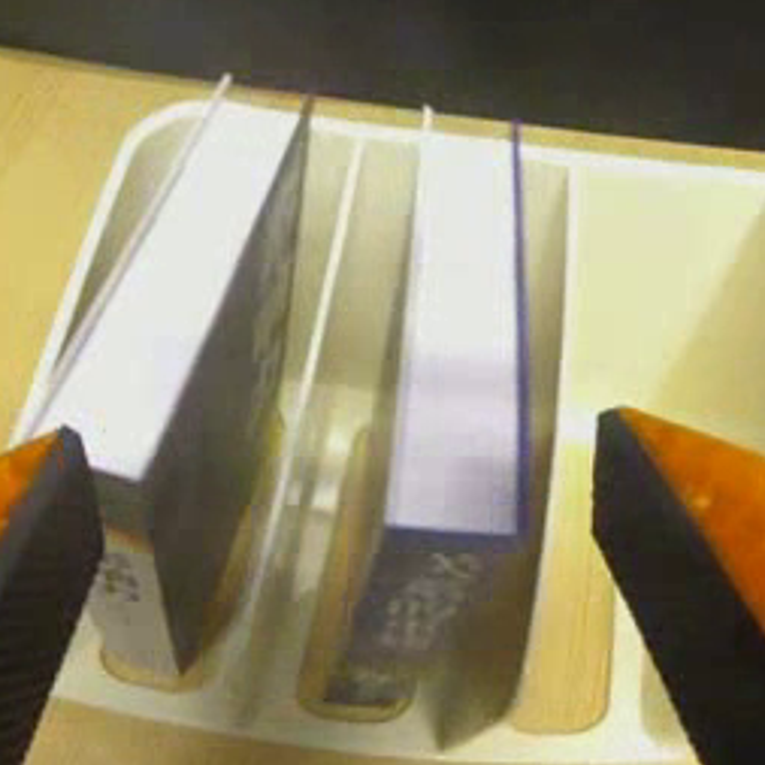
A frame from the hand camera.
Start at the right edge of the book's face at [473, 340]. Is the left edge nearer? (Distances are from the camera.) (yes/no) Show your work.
Normal (right, down, forward): [0.08, -0.59, -0.80]
Result: Yes.
